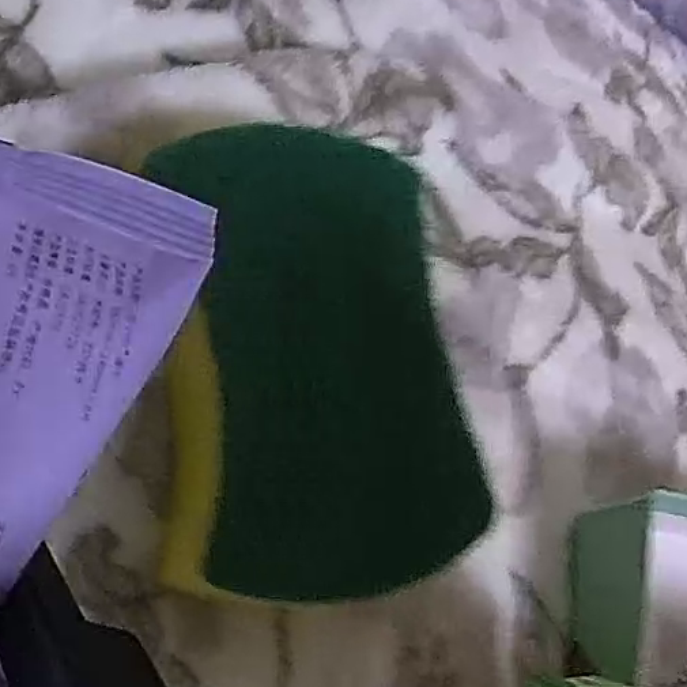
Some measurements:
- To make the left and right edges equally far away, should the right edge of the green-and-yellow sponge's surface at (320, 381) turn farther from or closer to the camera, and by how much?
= Turn it closer to the camera by 33 degrees.
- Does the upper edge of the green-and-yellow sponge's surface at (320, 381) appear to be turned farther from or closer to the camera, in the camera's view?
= Farther.
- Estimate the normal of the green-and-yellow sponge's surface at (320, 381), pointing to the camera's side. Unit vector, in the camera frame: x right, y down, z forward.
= x=0.55, y=-0.28, z=-0.78
